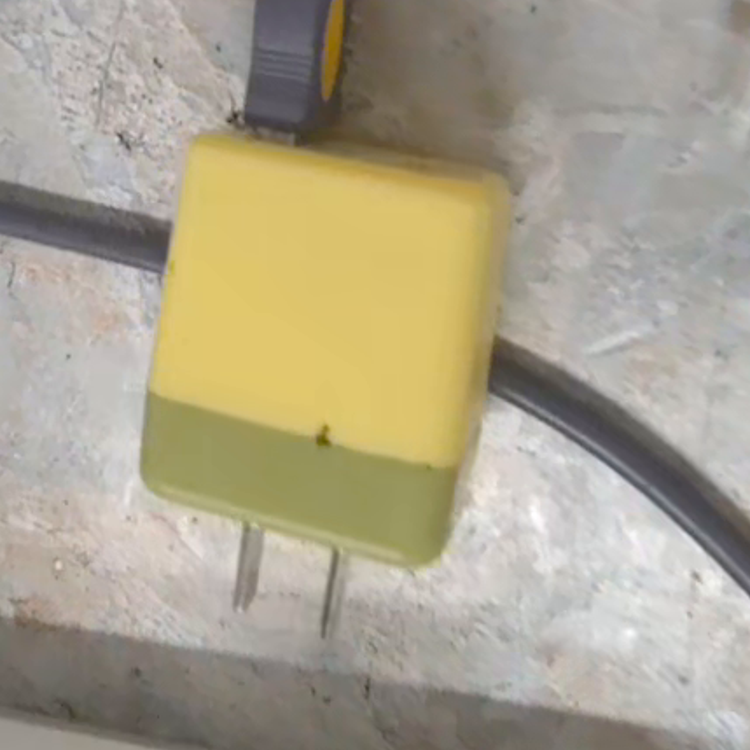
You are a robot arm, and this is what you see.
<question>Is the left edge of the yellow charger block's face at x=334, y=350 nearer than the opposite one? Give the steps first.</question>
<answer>Normal (right, down, forward): [-0.24, 0.23, -0.94]
Result: nope</answer>
